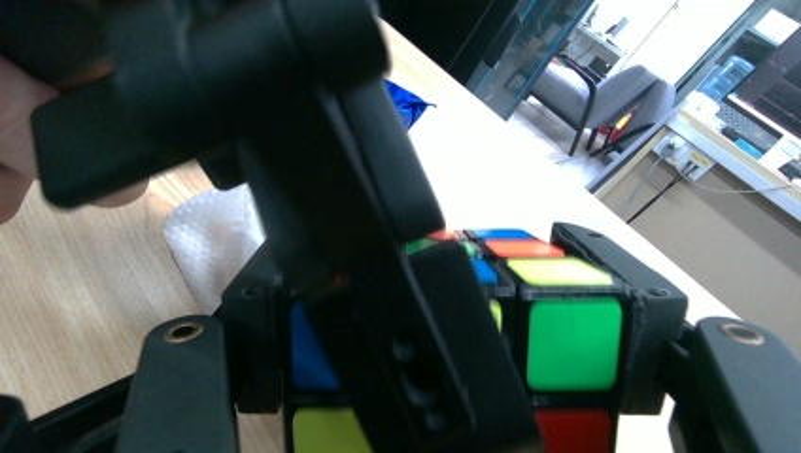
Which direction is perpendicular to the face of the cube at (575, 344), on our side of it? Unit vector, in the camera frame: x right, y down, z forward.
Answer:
x=0.04, y=0.11, z=-0.99
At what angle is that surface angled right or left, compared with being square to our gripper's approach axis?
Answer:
right by 2°
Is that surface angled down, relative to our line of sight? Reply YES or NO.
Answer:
YES
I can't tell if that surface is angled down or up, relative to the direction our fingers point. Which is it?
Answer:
up
